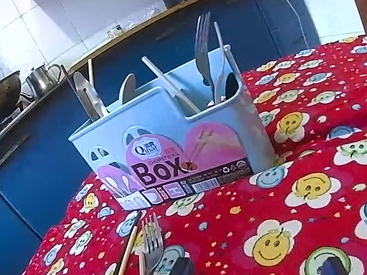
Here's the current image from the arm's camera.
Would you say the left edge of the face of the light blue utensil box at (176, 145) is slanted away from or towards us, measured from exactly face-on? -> Away
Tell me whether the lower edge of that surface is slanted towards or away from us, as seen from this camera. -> Away
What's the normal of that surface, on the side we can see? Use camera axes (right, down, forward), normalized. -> (-0.25, 0.47, -0.85)
